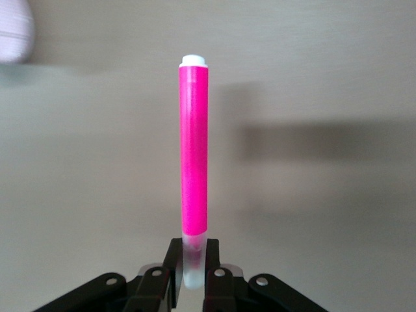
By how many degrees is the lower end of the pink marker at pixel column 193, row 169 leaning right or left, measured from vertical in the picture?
0 deg.
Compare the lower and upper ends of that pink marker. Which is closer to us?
Upper.
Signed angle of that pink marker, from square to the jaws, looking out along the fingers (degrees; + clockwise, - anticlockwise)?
2
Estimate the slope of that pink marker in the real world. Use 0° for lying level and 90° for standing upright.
2 deg.
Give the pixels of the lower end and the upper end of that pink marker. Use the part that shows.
column 194, row 288 and column 193, row 54
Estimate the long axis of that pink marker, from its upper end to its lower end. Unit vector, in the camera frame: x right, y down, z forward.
[-0.01, 0.97, 0.26]
